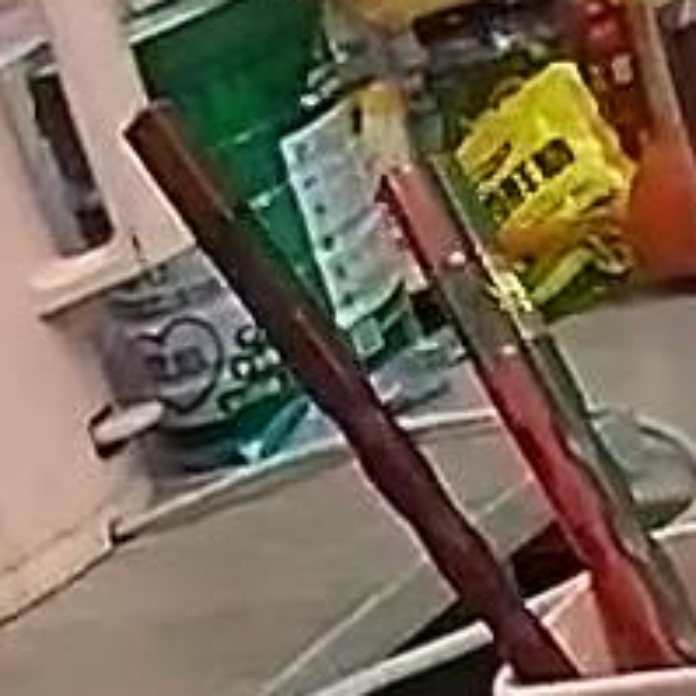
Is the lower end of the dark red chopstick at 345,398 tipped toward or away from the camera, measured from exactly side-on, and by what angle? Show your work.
Ends: lower 560,686; upper 139,111
Axis, upper to lower (right, down, forward): x=0.60, y=0.80, z=-0.03
Result: toward by 1 degree

